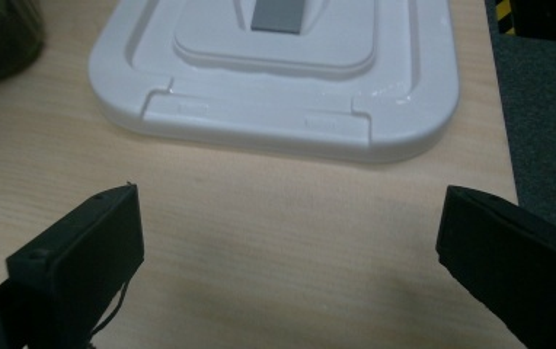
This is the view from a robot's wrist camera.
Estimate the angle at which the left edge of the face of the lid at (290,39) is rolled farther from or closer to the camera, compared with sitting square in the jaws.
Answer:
Farther by 2°.
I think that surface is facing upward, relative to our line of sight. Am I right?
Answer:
Yes.
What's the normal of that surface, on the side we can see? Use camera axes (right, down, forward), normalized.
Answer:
(0.02, -0.46, -0.89)
